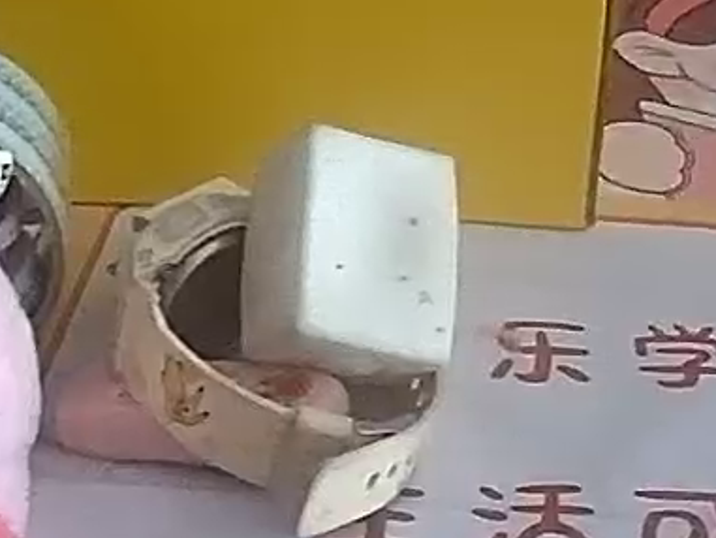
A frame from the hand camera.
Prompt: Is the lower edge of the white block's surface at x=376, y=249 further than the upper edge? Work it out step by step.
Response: Normal (right, down, forward): (0.48, -0.29, -0.83)
Result: no

